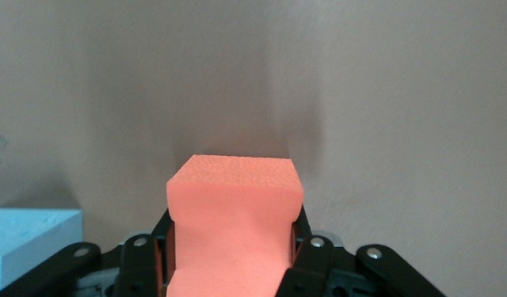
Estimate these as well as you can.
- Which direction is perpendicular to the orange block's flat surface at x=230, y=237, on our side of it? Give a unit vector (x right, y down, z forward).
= (-0.04, 0.22, -0.97)
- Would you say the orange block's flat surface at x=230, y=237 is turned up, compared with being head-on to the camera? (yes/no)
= no
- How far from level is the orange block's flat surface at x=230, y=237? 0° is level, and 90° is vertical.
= 5 deg
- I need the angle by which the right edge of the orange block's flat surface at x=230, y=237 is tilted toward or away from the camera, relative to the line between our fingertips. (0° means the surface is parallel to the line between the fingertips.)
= toward the camera by 2 deg
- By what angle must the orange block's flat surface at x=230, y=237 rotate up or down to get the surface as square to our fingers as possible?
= turn it up by 1 deg
